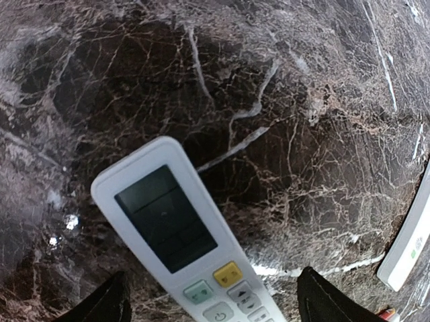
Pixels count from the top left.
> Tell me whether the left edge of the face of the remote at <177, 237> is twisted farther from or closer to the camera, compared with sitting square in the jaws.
closer
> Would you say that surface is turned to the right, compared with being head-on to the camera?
yes
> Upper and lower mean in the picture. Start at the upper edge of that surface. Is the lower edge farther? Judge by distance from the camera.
yes
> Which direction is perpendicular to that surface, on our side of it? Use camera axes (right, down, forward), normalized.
x=0.29, y=0.10, z=-0.95
